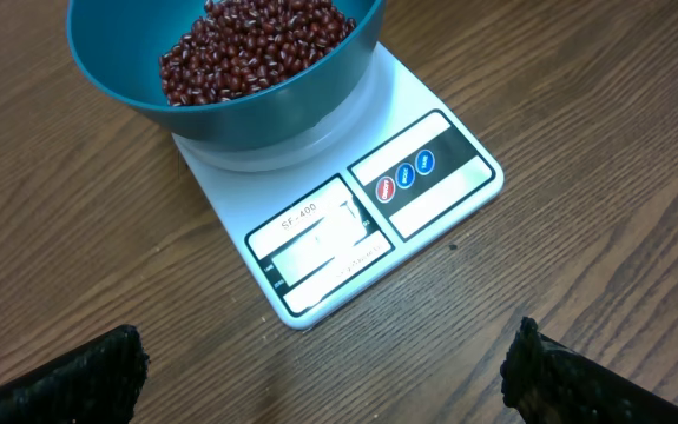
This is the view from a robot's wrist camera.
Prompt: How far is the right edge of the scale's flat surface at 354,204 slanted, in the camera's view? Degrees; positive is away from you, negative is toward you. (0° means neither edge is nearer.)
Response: -2

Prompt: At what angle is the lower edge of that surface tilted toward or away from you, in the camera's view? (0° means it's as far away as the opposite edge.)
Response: 18 deg toward

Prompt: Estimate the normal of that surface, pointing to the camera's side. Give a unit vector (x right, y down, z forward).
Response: [-0.08, -0.30, -0.95]

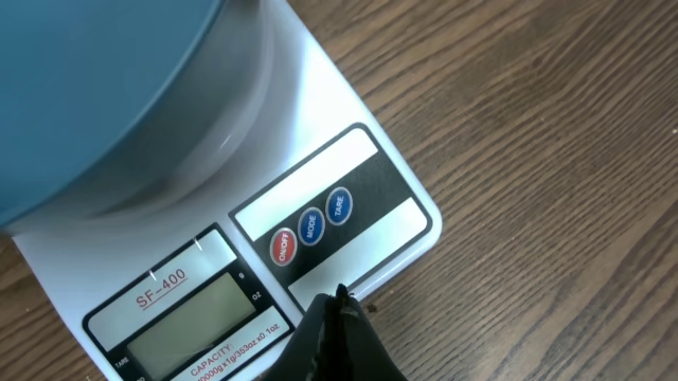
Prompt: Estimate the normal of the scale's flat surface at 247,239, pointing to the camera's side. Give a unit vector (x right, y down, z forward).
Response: [0.05, -0.02, -1.00]

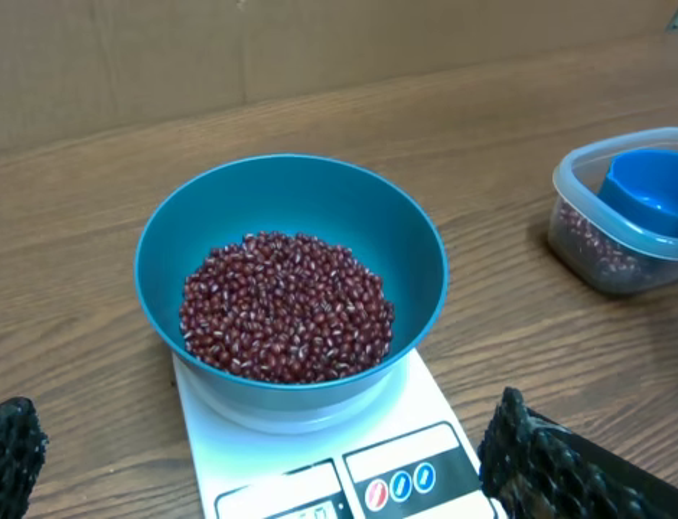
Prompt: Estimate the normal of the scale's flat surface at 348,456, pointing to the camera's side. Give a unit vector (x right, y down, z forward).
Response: [0.14, -0.62, -0.78]

